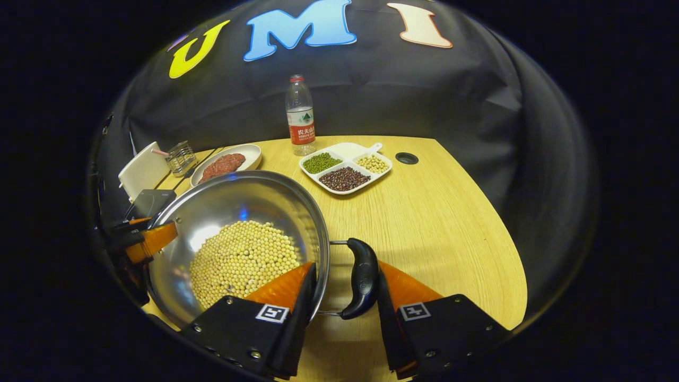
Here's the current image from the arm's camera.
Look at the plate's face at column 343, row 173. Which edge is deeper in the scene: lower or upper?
The upper edge.
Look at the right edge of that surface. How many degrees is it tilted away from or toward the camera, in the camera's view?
Toward the camera by 6°.
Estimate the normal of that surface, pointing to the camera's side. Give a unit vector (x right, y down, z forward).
[-0.08, -0.72, -0.69]
